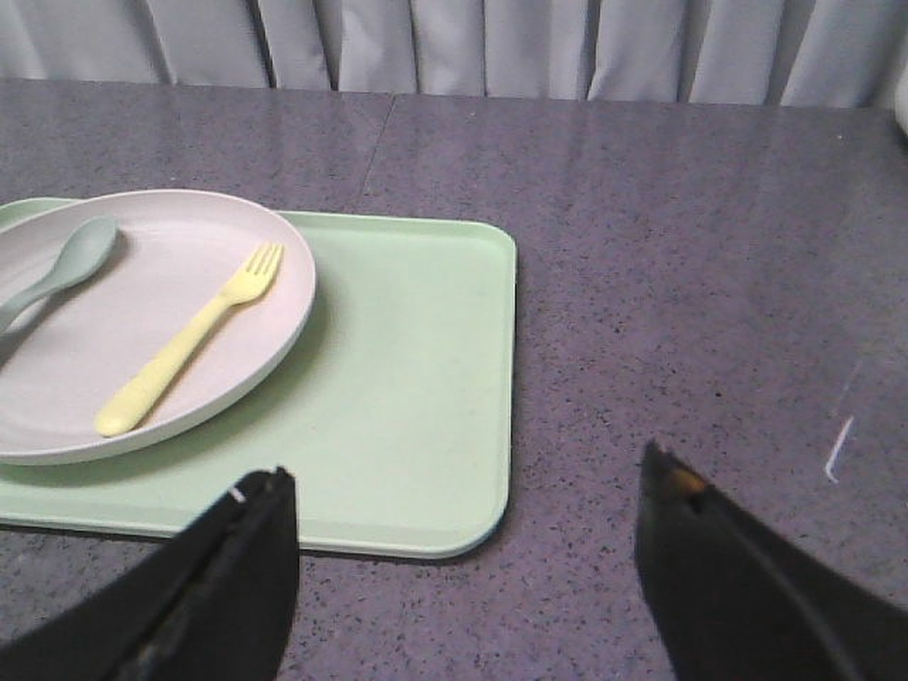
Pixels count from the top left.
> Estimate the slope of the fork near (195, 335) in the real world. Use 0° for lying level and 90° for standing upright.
0°.
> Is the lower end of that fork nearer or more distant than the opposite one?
Nearer.
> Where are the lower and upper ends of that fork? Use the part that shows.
(100, 433) and (282, 246)
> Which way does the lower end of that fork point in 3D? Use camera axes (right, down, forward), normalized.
(-0.32, 0.62, -0.72)
